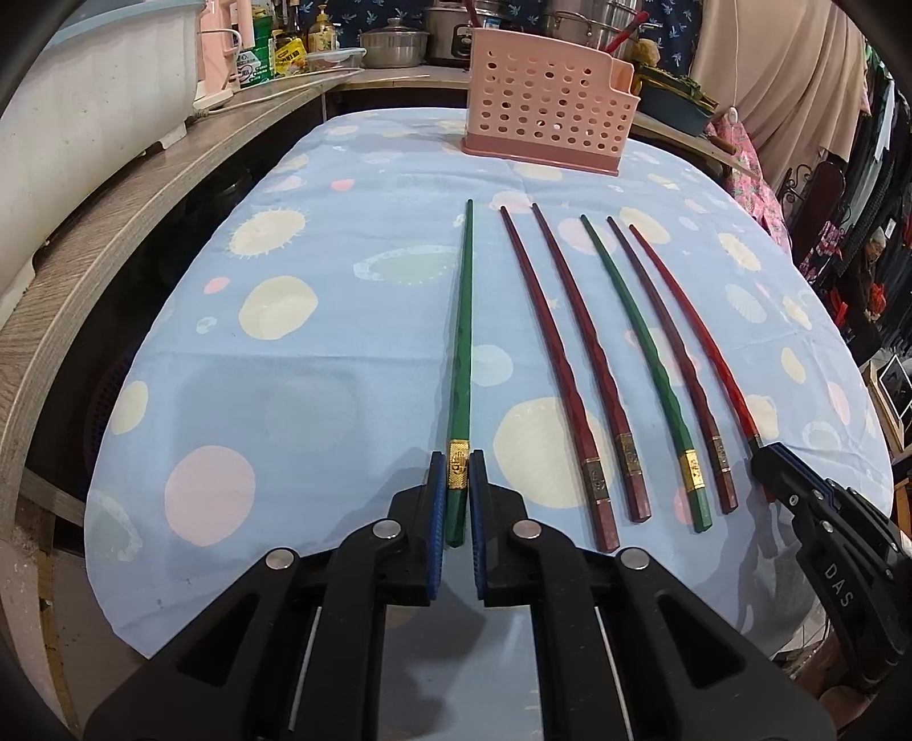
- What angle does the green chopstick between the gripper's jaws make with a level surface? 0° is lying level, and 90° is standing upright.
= 2 deg.
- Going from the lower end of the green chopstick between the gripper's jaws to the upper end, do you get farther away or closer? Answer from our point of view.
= Farther away.
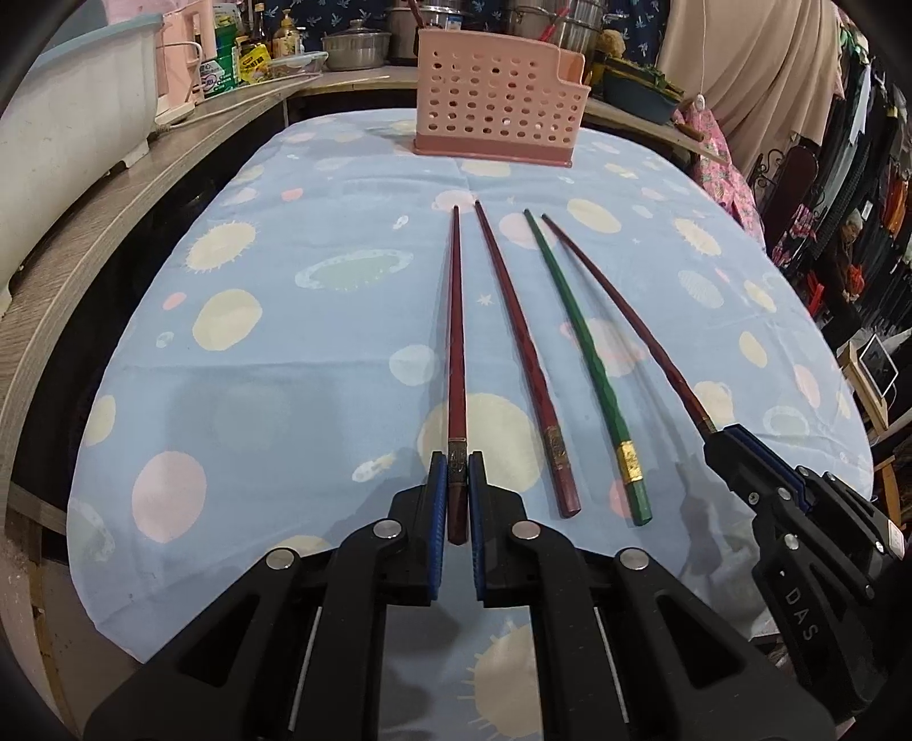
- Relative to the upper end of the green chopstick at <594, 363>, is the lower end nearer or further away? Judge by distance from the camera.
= Nearer.
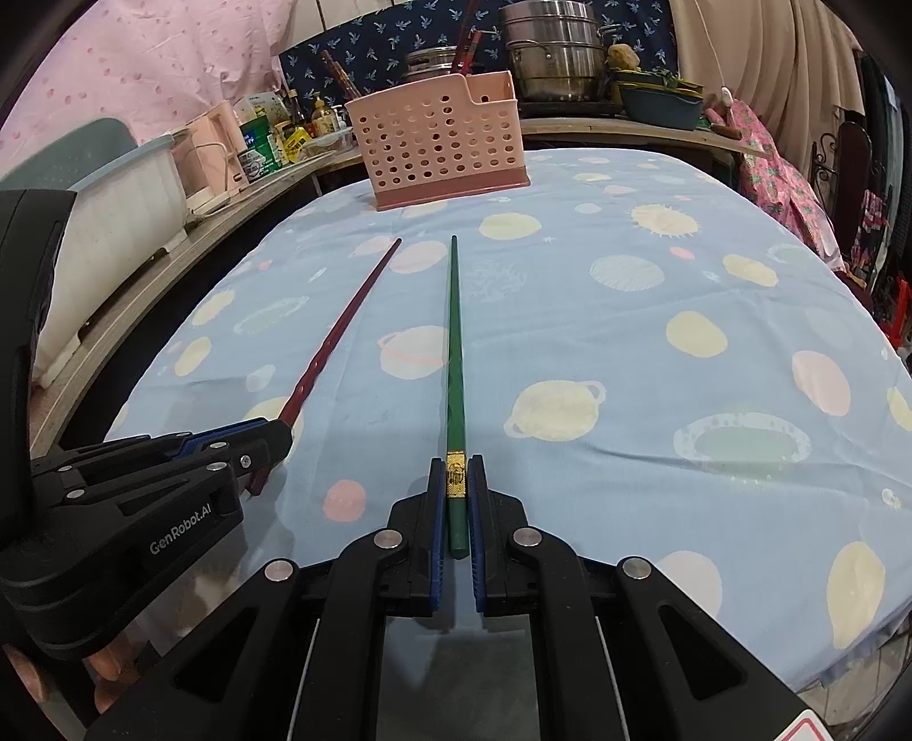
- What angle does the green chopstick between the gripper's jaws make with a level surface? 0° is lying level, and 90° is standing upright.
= 3 deg.
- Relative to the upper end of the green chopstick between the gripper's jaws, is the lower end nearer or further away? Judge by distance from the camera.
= Nearer.
